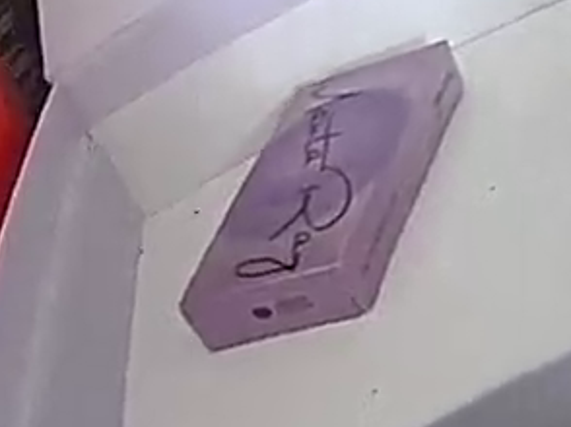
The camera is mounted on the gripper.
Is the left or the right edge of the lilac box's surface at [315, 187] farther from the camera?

The left edge

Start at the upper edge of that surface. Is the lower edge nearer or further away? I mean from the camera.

Nearer

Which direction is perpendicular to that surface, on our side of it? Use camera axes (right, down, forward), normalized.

[-0.47, -0.75, -0.46]

